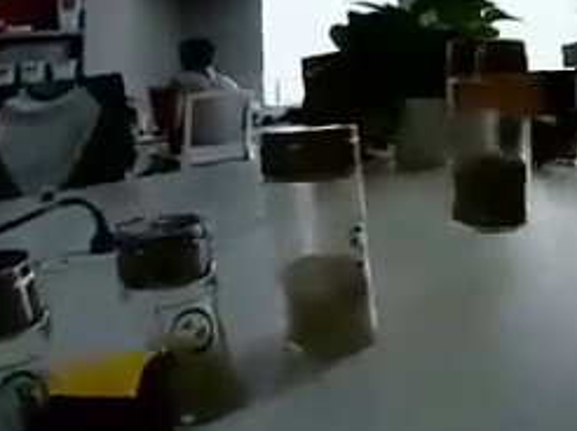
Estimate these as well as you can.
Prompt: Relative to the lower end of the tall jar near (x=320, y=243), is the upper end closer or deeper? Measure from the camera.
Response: closer

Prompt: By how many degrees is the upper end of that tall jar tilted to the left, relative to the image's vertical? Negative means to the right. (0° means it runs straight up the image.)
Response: 6

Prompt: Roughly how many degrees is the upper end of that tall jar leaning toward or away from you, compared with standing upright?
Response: 0°

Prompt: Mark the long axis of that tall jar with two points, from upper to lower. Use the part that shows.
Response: (x=311, y=125) and (x=335, y=360)

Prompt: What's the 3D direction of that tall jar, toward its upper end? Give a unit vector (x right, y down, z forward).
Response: [-0.09, -0.97, -0.21]

